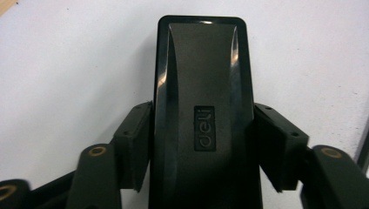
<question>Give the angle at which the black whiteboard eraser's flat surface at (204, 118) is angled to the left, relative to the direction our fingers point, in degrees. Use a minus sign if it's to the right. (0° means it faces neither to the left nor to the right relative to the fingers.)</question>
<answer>-3</answer>
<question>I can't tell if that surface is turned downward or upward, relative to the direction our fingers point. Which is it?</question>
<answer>Up</answer>
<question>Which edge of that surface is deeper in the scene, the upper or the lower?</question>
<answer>Upper</answer>
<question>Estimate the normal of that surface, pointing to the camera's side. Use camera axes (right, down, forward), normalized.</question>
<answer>[0.04, -0.25, -0.97]</answer>
